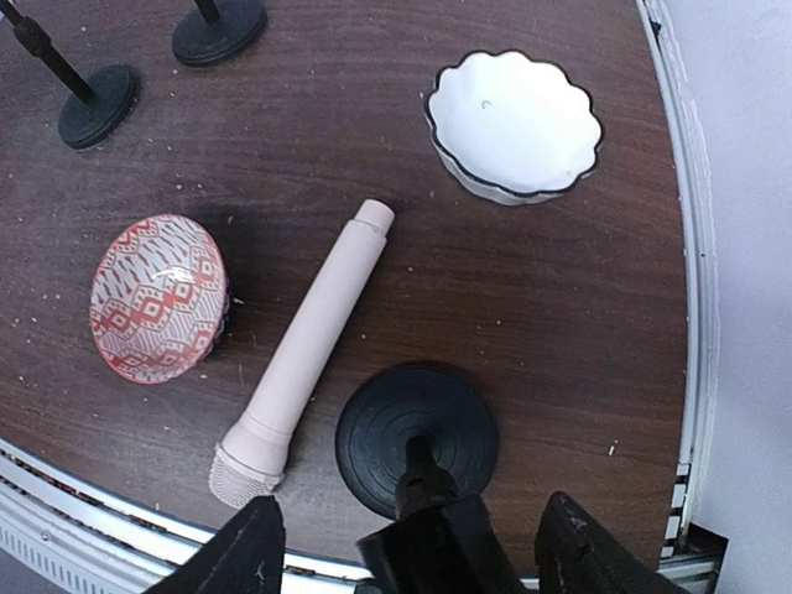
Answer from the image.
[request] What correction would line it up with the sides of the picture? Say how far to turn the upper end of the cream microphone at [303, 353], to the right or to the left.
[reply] turn it 26° left
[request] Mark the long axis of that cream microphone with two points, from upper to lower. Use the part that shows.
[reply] [381, 203] and [232, 506]
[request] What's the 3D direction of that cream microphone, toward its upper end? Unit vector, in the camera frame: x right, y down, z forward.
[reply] [0.42, -0.87, 0.24]
